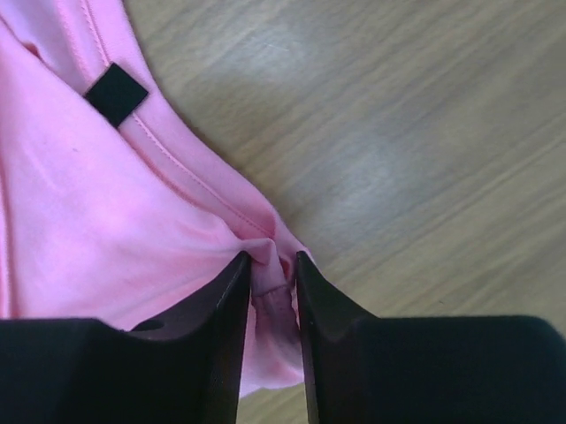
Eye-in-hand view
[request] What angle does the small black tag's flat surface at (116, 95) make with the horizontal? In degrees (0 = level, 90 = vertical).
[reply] 0 deg
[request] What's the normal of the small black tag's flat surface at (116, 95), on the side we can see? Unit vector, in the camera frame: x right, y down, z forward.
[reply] (0.09, 0.28, -0.96)
